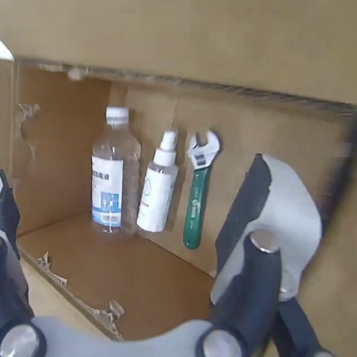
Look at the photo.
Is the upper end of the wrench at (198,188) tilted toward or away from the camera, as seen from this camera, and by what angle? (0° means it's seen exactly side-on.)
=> toward by 16 degrees
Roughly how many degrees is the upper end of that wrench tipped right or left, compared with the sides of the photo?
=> right by 8 degrees
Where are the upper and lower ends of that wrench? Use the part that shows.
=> (206,129) and (189,249)
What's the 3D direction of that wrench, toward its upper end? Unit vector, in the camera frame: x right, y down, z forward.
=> x=0.12, y=-0.96, z=-0.24
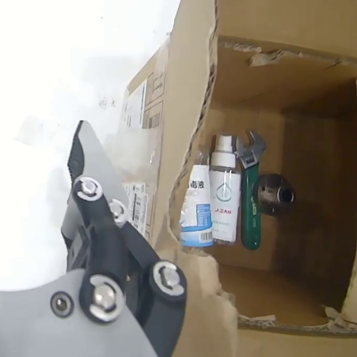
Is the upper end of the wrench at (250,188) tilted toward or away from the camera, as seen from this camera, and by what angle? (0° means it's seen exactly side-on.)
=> 0 degrees
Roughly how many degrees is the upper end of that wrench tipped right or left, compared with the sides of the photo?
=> 0 degrees
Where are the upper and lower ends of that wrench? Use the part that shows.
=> (248,130) and (249,249)
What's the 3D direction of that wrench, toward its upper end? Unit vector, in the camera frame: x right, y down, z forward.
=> x=0.05, y=-1.00, z=0.02
